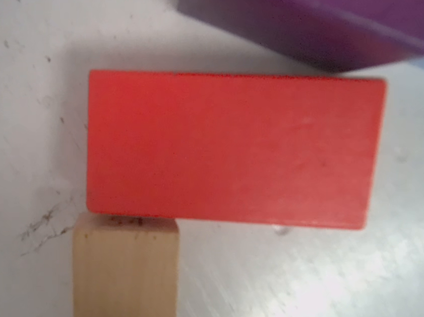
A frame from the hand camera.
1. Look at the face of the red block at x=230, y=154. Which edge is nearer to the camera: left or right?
left
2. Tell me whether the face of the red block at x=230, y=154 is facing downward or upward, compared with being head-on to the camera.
down
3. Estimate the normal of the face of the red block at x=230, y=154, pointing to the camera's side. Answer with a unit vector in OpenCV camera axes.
x=0.21, y=0.18, z=-0.96
